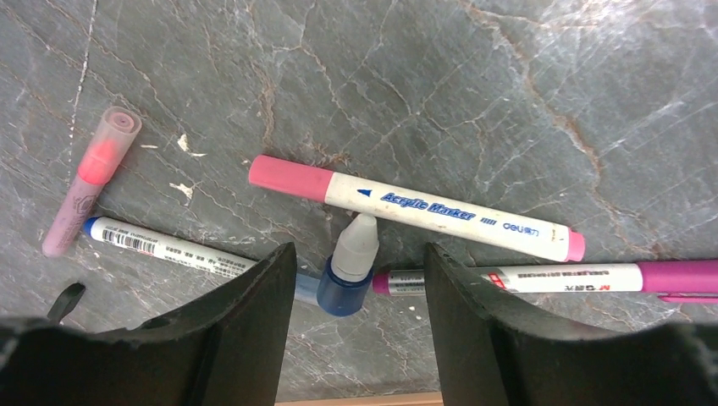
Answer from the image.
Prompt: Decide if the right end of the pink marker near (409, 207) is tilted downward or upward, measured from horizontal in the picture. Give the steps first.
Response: Ends: right (584, 249); left (250, 169)
Result: Down.

